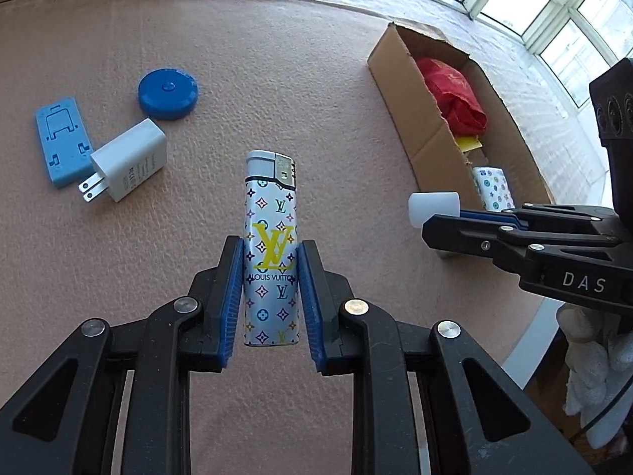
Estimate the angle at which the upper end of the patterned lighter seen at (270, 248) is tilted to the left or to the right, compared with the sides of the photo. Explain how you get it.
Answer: Ends: upper (271, 150); lower (269, 346)
Result: 0 deg
